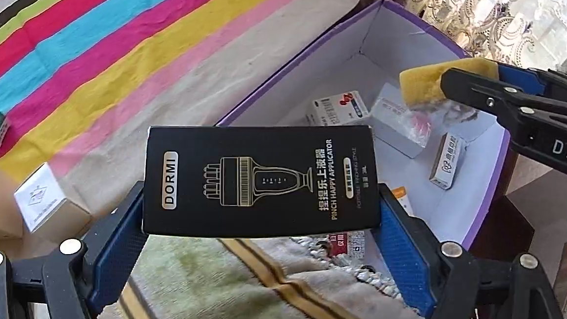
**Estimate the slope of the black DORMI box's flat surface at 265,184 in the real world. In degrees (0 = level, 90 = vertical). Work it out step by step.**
Normal (right, down, forward): (0.13, -0.23, -0.96)
Up: (0.15, -0.38, -0.91)
Result: 9°

